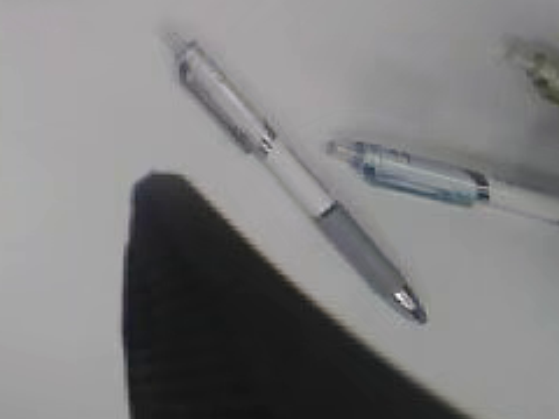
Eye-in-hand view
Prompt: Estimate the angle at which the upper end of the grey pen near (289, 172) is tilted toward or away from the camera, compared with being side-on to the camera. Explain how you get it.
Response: Ends: upper (168, 38); lower (424, 321)
Axis, lower to upper (right, down, forward): (-0.65, -0.75, -0.14)
Result: 7° toward.

